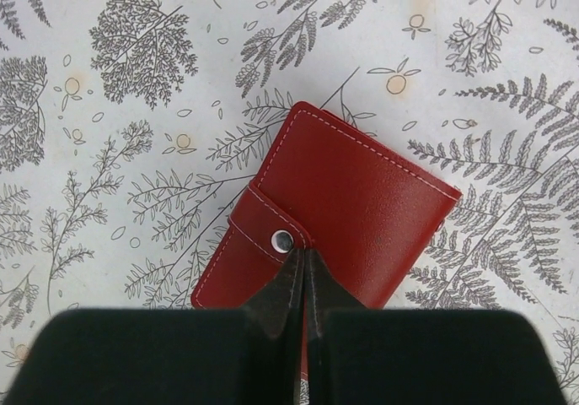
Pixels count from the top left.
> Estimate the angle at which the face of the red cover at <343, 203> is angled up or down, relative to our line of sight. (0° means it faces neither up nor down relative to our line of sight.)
Down by 7°.
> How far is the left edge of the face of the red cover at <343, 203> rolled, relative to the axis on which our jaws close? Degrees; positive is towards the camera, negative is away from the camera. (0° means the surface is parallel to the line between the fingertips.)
-12
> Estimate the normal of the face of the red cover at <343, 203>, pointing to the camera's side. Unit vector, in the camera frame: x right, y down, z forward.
x=-0.26, y=0.12, z=-0.96
